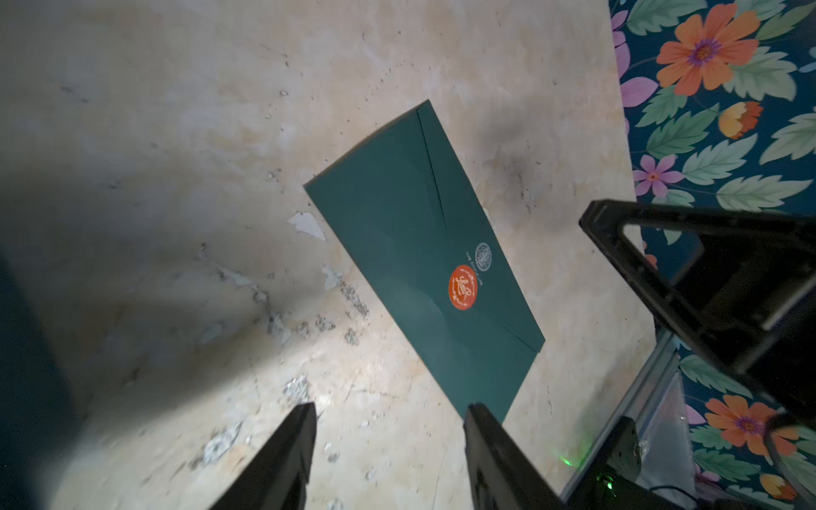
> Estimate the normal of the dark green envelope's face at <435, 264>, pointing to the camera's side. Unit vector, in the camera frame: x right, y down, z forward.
[0.57, -0.05, -0.82]
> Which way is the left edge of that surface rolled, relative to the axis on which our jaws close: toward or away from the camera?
toward the camera
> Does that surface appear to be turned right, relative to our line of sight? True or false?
true
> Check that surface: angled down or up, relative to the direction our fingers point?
up
